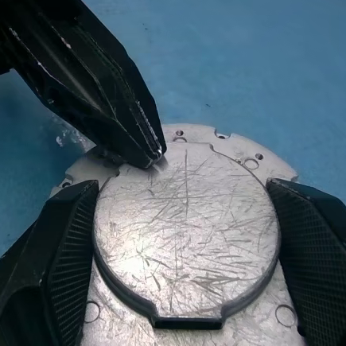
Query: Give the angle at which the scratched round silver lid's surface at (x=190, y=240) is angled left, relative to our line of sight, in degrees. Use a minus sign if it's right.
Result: -5
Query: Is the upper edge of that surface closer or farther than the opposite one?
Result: Farther
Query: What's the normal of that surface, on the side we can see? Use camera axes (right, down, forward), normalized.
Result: x=0.04, y=-0.60, z=-0.80
